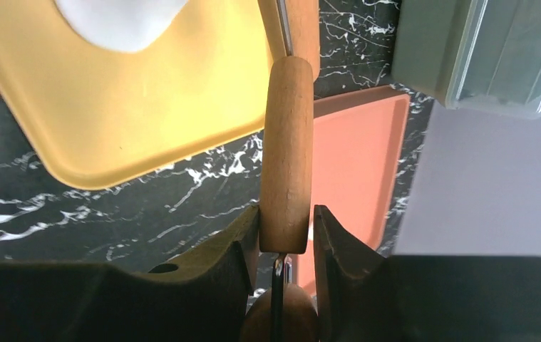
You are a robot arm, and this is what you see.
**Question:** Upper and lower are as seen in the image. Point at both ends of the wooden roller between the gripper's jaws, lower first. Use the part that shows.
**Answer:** (282, 252) and (294, 57)

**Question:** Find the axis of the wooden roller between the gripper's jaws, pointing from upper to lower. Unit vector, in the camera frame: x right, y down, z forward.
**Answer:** x=-0.07, y=0.96, z=-0.27

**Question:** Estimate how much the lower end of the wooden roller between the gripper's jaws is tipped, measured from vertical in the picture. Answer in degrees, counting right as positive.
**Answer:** -3

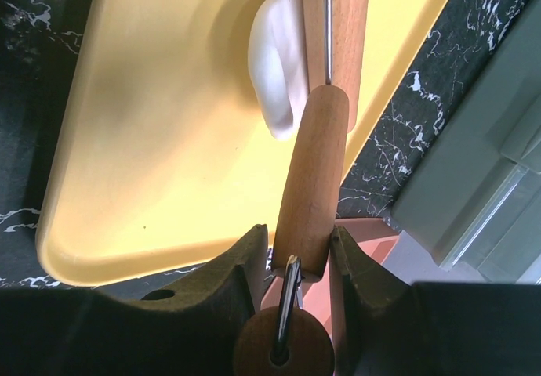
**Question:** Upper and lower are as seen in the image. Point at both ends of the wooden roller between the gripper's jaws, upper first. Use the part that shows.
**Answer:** (332, 85) and (292, 278)

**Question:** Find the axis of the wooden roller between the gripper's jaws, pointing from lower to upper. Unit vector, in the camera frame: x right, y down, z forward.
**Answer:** x=0.23, y=-0.91, z=0.34

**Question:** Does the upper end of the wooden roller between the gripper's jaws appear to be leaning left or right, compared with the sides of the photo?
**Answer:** right

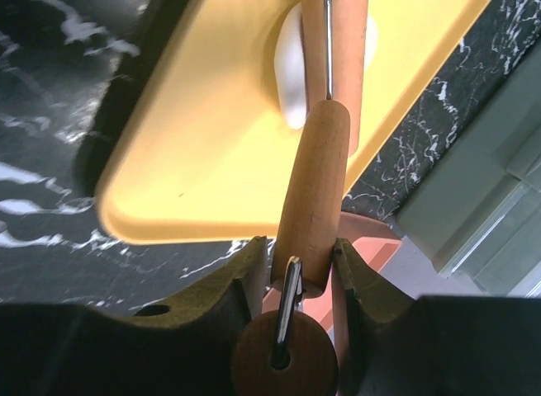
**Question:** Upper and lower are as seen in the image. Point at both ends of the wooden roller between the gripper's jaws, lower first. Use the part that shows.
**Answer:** (296, 295) and (332, 100)

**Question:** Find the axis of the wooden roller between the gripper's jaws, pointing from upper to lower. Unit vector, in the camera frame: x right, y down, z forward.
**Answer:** x=-0.21, y=0.85, z=-0.48

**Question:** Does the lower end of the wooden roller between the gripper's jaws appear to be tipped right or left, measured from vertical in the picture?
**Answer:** left

